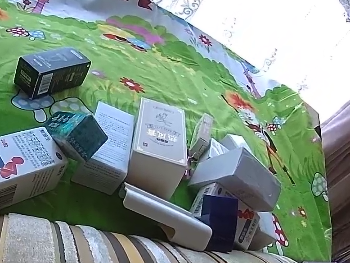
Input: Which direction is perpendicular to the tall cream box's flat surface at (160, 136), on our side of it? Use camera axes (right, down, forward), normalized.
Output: x=0.34, y=-0.76, z=-0.56
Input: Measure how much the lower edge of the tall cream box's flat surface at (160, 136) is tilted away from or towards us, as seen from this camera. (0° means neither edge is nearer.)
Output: 52 degrees towards.
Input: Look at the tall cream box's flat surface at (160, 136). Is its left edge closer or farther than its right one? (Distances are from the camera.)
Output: Closer.
